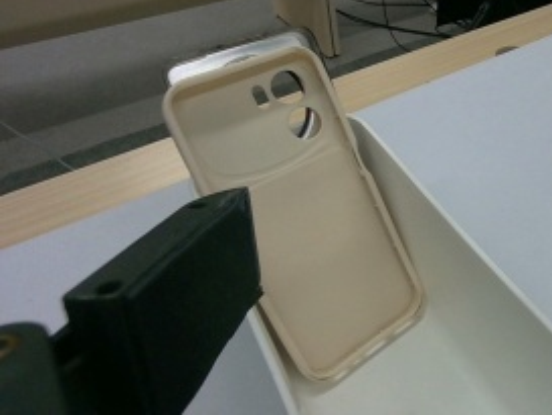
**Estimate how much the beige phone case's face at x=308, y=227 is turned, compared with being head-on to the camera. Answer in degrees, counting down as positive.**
6

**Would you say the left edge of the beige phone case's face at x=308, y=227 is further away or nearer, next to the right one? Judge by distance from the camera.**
Nearer

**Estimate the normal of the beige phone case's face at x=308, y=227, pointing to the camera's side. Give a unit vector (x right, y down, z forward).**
[0.14, 0.06, -0.99]

